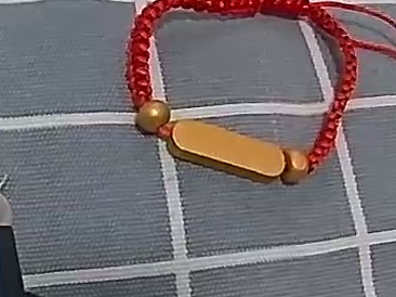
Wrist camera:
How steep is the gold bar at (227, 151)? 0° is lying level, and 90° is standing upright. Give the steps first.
Ends: right (285, 168); left (169, 133)
Axis, left to right (right, down, forward): [0.94, 0.28, 0.21]
Up: [0.30, -0.42, -0.86]
Result: 1°
